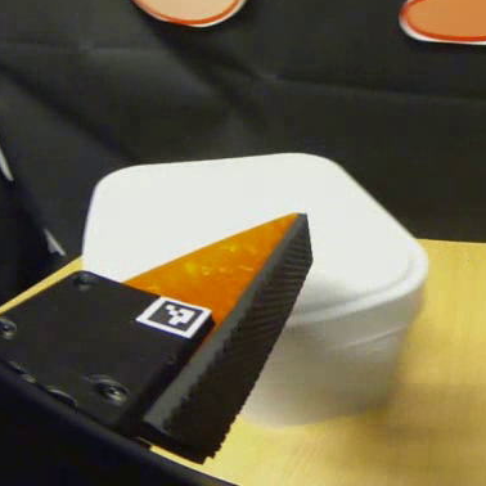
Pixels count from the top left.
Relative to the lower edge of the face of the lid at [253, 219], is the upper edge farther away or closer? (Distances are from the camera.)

Farther away.

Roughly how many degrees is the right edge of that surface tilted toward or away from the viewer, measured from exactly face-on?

Toward by 8 degrees.

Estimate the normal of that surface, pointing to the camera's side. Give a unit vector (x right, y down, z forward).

x=-0.11, y=-0.73, z=-0.67

